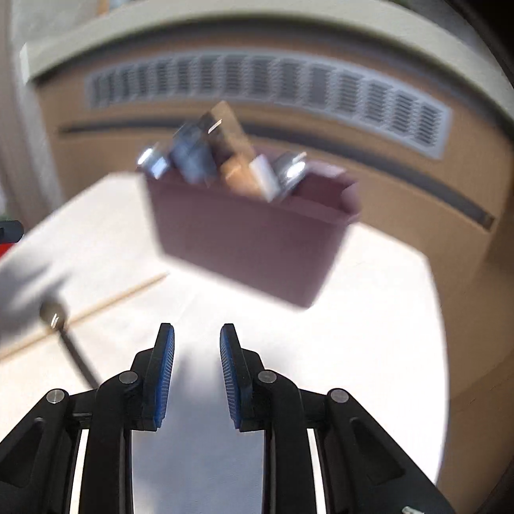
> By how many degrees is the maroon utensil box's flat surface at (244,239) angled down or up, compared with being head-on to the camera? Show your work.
Normal (right, down, forward): x=-0.34, y=0.62, z=-0.71
Result: 38° down
